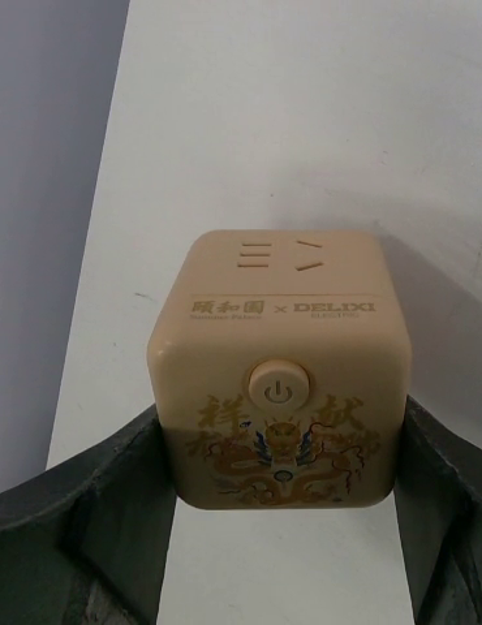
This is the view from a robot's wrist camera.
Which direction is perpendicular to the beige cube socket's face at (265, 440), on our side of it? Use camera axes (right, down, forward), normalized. x=-0.12, y=0.44, z=-0.89
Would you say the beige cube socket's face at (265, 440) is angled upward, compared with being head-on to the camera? No.
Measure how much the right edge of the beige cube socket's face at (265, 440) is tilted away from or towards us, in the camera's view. Towards us by 5 degrees.
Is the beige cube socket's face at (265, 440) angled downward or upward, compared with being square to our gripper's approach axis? Upward.
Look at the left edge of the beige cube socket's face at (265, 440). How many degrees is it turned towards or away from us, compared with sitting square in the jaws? 0 degrees.
